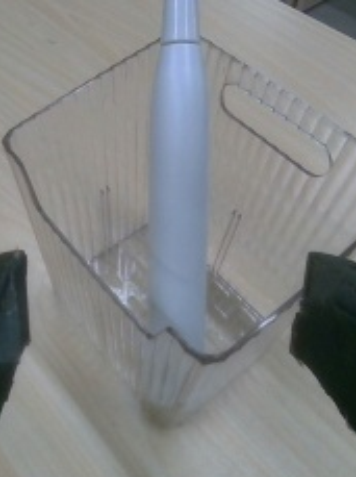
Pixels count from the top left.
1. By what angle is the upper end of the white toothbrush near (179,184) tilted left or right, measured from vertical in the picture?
right by 1 degree
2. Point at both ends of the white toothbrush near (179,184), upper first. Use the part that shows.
(182,0) and (176,350)
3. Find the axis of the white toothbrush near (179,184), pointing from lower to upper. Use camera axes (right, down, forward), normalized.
x=0.02, y=-0.99, z=-0.16
